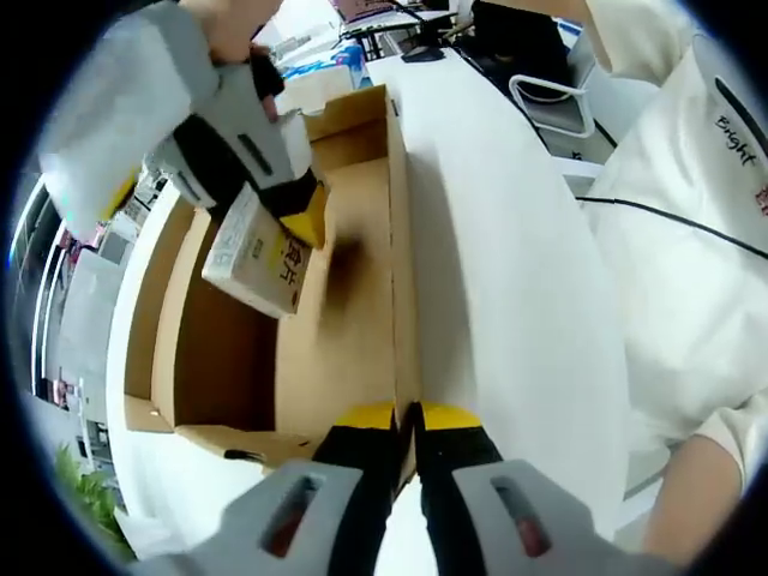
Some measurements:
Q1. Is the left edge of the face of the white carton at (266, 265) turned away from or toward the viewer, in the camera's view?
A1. Toward the viewer

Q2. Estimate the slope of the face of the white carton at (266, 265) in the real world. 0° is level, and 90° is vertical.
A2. 89 degrees

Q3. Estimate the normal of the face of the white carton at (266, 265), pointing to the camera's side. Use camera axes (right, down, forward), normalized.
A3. (0.95, 0.01, -0.30)

